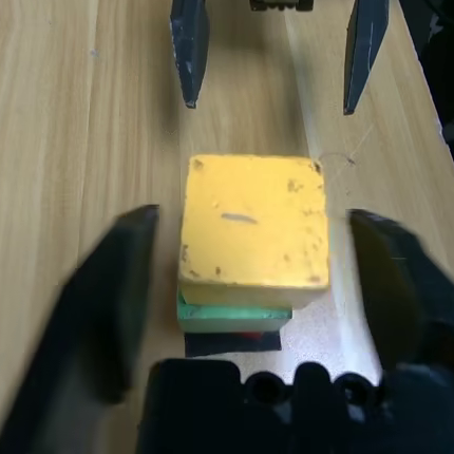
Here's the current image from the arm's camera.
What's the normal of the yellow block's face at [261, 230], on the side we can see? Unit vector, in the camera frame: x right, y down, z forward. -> [0.04, -0.35, -0.93]
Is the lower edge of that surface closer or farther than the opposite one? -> Closer.
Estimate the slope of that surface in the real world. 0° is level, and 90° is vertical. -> 2°.
